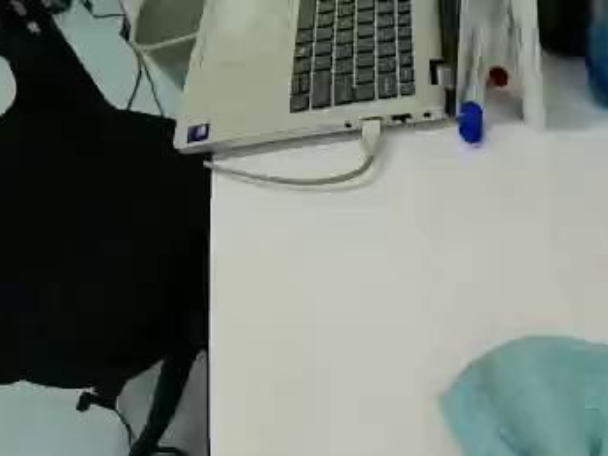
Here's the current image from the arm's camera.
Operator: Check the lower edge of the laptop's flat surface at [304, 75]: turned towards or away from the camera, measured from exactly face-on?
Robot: Towards.
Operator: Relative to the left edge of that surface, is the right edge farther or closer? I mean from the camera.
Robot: Closer.
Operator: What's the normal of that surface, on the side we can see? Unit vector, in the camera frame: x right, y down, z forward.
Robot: [-0.46, -0.61, -0.65]
